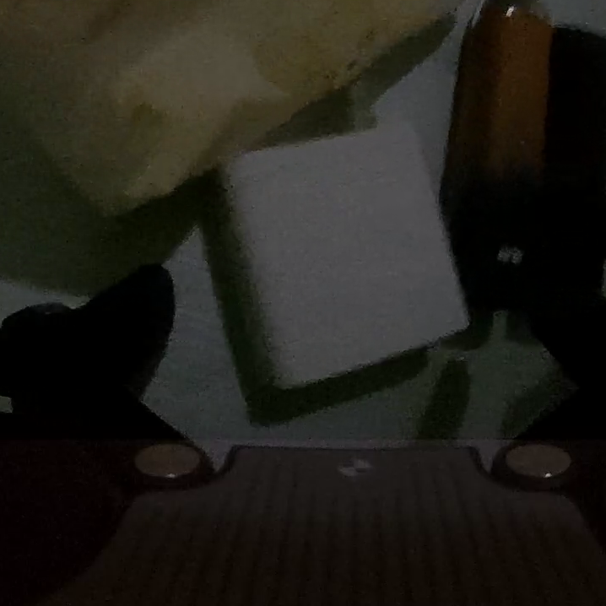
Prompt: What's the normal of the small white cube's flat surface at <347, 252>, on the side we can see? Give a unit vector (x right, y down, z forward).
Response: (0.20, 0.06, -0.98)

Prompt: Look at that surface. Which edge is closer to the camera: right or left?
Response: left

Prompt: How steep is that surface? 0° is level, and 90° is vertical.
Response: 2°

